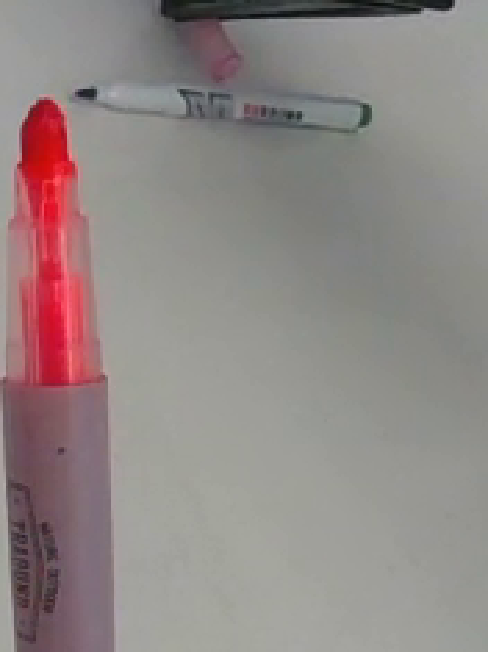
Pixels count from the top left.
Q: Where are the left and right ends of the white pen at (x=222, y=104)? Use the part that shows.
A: (x=76, y=93) and (x=370, y=116)
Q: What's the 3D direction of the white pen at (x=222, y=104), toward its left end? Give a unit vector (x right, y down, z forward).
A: [-0.76, 0.02, -0.65]
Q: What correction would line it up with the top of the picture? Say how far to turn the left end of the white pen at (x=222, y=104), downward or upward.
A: turn it down by 5°
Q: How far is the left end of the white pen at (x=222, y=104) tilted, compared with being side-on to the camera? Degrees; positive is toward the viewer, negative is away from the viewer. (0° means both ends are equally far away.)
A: 40
